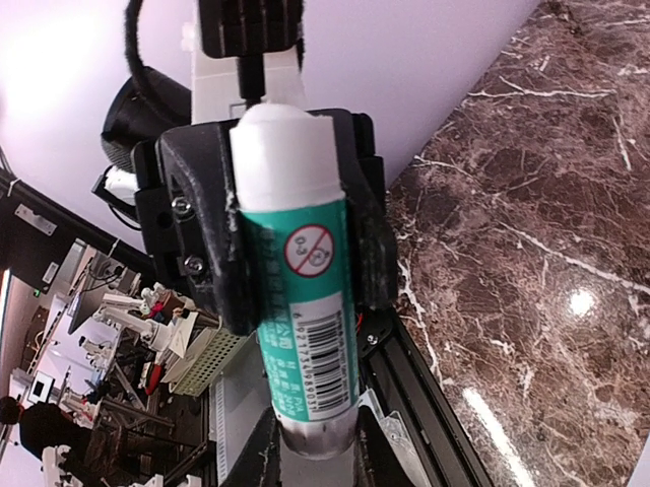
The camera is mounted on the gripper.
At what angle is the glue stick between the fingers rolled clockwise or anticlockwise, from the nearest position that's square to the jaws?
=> anticlockwise by 7 degrees
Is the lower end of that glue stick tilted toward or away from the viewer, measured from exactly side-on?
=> away from the viewer
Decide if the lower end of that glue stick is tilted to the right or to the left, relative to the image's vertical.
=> to the right
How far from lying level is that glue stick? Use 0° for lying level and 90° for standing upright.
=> 42 degrees
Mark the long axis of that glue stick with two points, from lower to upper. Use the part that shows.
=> (329, 458) and (275, 102)
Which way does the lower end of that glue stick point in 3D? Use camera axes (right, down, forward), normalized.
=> (0.11, 0.95, 0.29)
